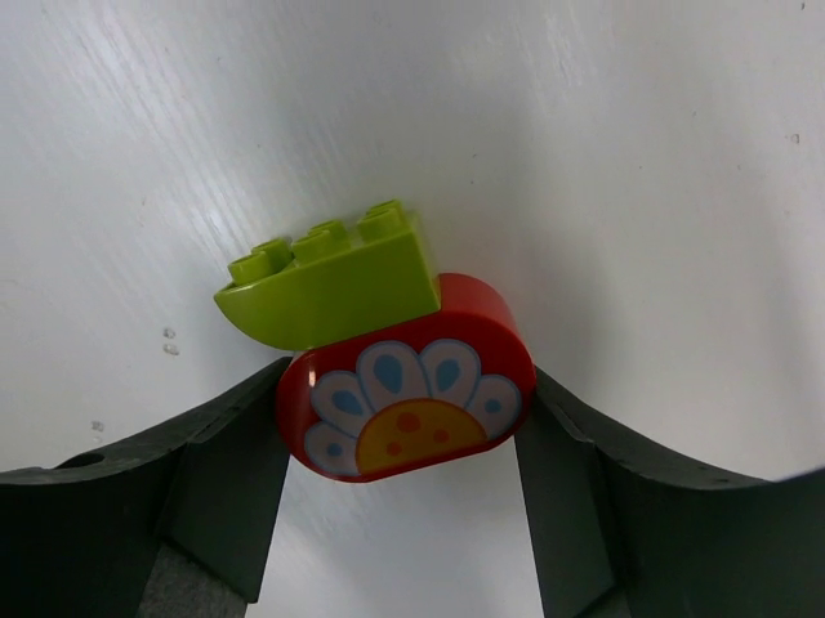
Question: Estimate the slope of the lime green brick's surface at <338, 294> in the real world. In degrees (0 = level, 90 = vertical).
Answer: 2°

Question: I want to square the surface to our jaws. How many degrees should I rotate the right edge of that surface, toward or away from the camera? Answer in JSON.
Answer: {"turn": "toward", "degrees": 1}

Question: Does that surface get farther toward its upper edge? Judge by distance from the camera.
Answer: no

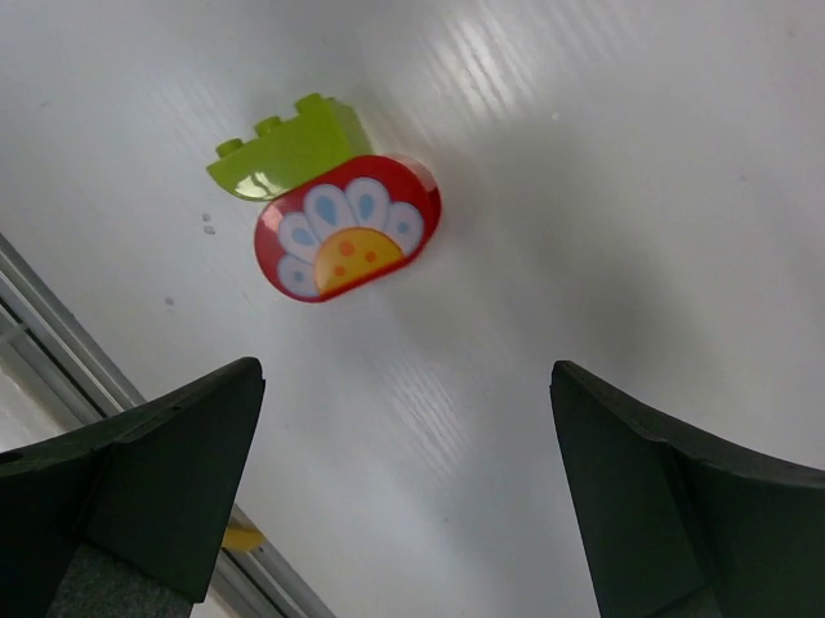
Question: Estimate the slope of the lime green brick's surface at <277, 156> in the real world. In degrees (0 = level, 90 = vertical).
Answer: 1°

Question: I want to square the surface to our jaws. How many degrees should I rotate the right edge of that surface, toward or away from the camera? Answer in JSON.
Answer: {"turn": "away", "degrees": 7}

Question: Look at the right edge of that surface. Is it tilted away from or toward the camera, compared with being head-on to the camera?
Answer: toward

